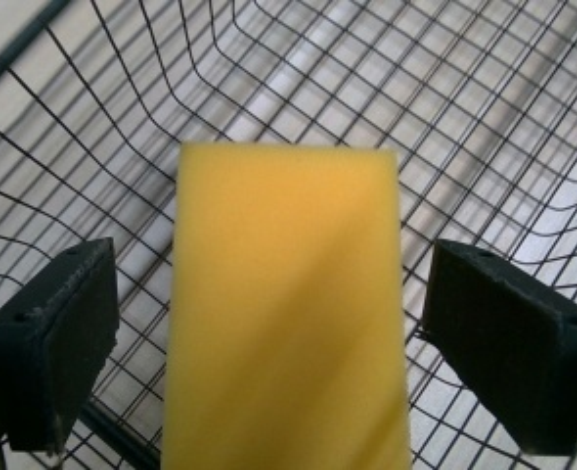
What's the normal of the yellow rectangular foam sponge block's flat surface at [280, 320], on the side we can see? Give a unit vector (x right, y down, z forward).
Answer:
[0.12, -0.19, -0.97]
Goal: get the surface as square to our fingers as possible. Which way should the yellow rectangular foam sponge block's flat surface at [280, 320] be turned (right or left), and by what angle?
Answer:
0 degrees
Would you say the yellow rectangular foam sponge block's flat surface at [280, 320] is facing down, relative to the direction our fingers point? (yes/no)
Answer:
no
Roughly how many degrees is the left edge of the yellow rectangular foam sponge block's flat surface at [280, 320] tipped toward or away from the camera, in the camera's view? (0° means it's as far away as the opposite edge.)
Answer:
toward by 6 degrees
